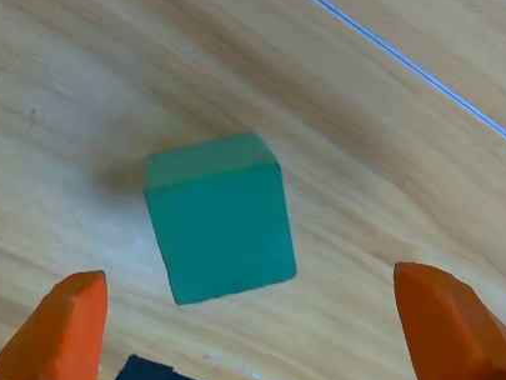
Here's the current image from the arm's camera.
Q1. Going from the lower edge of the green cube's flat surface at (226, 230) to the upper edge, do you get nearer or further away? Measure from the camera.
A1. nearer

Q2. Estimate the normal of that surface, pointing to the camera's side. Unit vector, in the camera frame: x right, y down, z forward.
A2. x=0.17, y=0.28, z=-0.94

